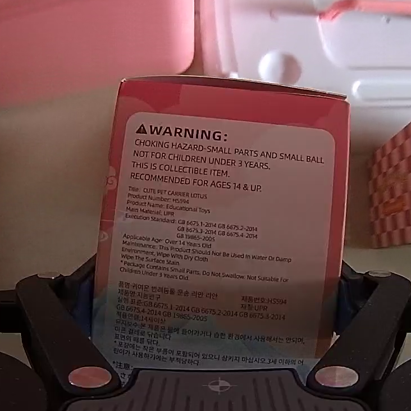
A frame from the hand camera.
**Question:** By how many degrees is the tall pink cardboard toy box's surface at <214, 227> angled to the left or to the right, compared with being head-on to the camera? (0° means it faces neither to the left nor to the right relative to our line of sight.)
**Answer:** 0°

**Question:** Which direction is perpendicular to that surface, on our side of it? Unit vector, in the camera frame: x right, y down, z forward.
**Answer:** (-0.02, 0.00, -1.00)

